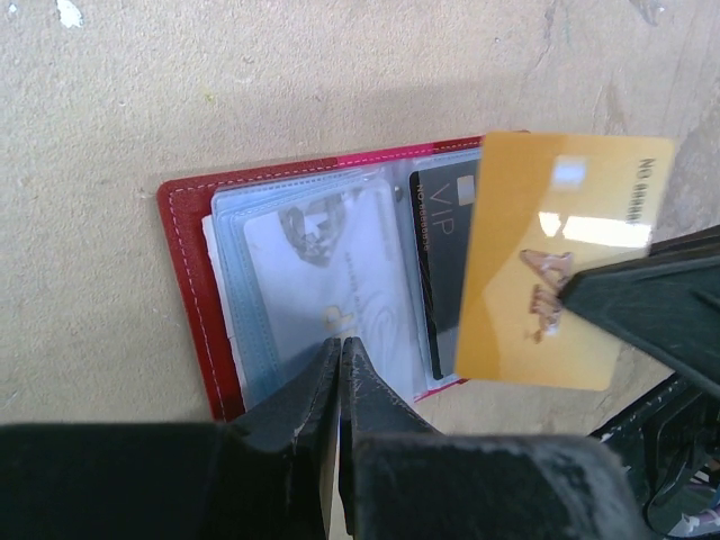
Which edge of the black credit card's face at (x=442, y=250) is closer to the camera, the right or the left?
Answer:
left
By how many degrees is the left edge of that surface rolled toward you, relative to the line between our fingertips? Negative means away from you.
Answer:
30
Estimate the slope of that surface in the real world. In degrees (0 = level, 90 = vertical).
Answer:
1°
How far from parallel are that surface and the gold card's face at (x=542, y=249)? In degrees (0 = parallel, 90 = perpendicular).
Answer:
40°
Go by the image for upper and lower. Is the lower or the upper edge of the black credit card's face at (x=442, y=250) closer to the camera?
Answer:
upper
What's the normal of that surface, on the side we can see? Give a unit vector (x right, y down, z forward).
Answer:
[0.50, 0.15, -0.85]
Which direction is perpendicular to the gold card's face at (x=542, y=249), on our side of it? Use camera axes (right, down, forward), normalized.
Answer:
[-0.16, 0.31, -0.94]
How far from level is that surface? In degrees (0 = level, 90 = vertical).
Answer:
41°
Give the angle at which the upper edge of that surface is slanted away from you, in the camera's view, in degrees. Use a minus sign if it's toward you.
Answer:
-16
